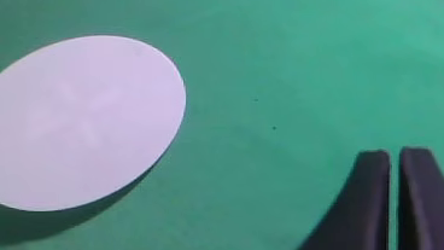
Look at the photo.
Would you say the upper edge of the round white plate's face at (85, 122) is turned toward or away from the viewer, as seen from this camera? Away
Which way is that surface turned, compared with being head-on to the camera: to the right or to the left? Left
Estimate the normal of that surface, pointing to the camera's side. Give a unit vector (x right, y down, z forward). x=-0.20, y=-0.53, z=-0.82
